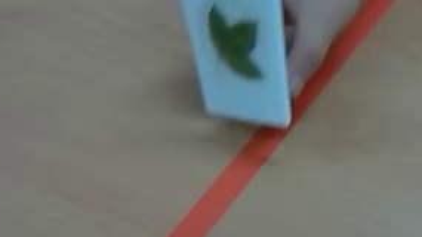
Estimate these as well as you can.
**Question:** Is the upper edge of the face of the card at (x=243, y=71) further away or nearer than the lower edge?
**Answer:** Nearer

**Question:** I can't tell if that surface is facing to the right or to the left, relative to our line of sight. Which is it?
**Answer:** To the left

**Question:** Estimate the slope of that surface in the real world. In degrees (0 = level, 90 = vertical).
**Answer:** 82 degrees

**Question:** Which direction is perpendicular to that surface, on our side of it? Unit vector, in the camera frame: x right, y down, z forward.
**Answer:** [-0.38, 0.55, -0.74]

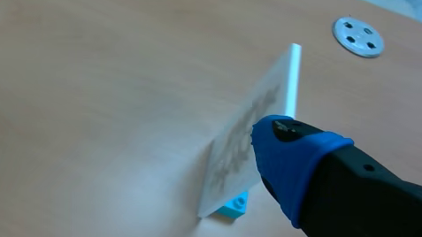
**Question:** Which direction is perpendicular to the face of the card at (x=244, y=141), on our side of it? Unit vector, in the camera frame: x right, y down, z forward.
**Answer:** [-0.92, -0.34, -0.20]

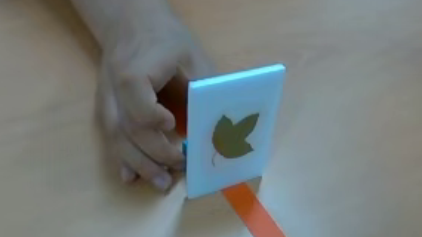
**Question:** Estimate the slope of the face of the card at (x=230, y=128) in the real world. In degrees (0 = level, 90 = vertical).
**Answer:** 89 degrees

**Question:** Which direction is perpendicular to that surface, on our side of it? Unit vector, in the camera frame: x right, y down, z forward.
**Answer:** [0.42, 0.64, -0.65]

